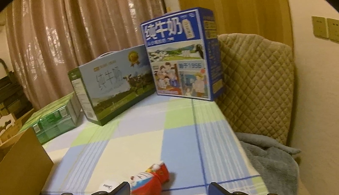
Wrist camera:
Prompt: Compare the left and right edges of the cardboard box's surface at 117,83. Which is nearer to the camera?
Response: Left

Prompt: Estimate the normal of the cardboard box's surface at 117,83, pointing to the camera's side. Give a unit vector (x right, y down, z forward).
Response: [0.78, 0.08, -0.62]

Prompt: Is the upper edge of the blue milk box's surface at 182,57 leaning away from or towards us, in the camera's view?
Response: Towards

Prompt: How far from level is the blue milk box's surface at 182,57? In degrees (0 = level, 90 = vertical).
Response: 90 degrees

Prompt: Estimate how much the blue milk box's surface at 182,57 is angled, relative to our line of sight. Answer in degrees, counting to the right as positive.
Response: -34

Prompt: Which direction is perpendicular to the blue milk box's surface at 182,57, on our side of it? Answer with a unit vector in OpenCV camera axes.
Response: [-0.60, 0.39, -0.69]

